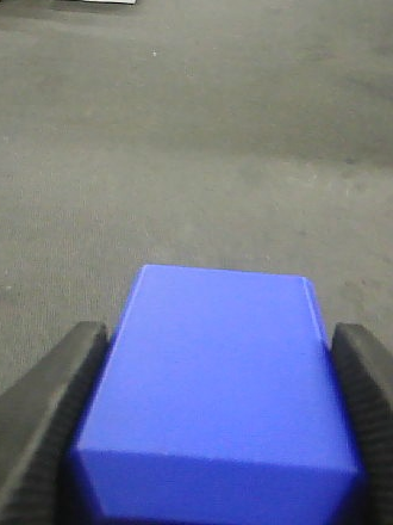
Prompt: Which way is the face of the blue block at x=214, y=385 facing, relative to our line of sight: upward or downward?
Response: upward

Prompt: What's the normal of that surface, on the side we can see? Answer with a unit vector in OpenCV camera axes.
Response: x=0.06, y=-0.90, z=-0.43

